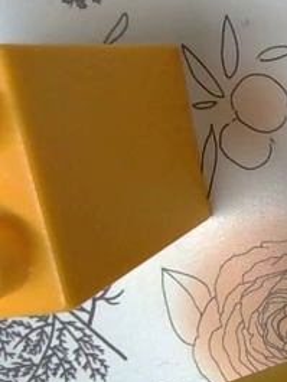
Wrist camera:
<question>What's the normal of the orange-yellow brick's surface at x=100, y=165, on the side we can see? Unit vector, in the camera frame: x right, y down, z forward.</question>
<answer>(0.85, -0.08, -0.51)</answer>
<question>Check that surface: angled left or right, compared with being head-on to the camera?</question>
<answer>right</answer>
